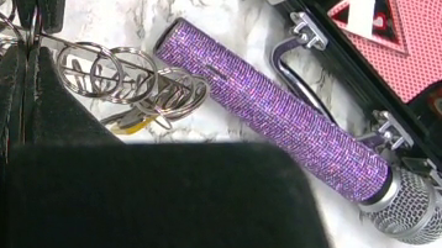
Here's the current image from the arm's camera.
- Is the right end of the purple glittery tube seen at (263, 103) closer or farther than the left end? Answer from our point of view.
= Farther
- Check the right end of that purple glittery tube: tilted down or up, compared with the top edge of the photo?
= Down
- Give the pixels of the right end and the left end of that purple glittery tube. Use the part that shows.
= (378, 192) and (169, 30)
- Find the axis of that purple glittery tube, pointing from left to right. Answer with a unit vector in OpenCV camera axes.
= (0.75, 0.59, 0.31)
